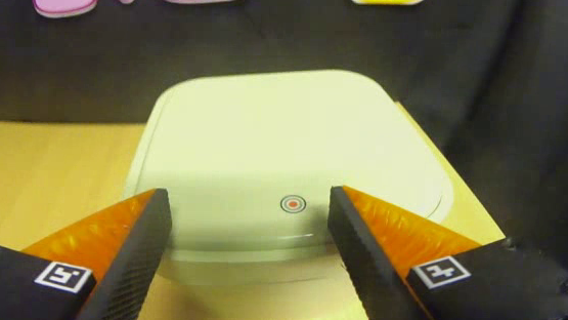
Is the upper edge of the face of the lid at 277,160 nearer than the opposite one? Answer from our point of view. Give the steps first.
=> Normal (right, down, forward): [0.01, -0.70, -0.72]
Result: no
